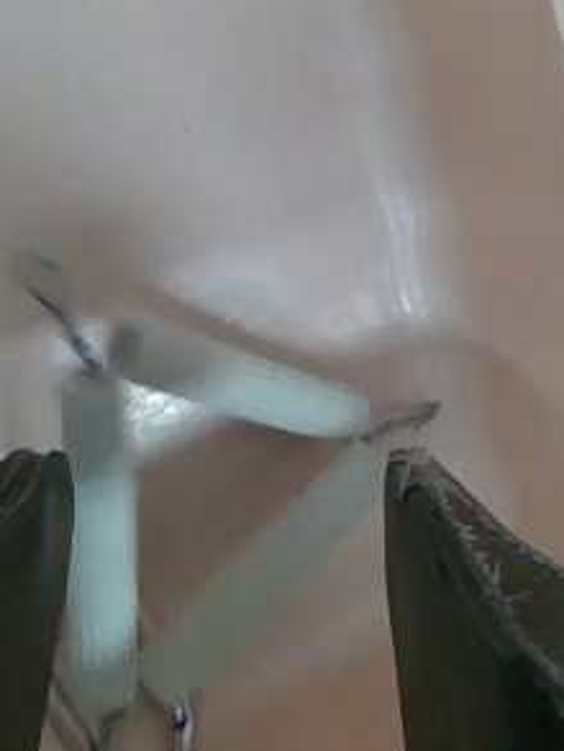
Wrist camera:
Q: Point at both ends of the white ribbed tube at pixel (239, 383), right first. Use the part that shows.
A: (368, 427) and (109, 340)
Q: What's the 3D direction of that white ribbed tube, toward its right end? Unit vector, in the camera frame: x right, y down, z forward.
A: [0.87, 0.30, 0.40]
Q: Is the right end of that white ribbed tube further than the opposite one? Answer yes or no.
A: Yes.
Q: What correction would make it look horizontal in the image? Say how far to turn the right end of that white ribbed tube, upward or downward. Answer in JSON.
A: {"turn": "up", "degrees": 19}
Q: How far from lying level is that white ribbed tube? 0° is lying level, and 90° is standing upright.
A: 7 degrees.
